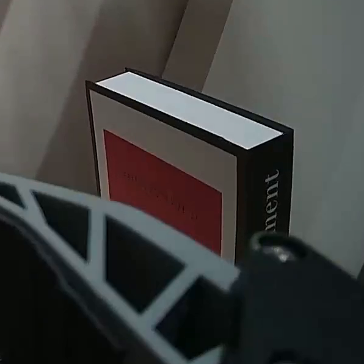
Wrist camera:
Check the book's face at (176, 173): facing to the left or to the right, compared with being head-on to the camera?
Left.
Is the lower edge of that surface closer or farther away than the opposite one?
Farther away.
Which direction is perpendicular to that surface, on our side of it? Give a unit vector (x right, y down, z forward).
x=-0.77, y=0.32, z=-0.54
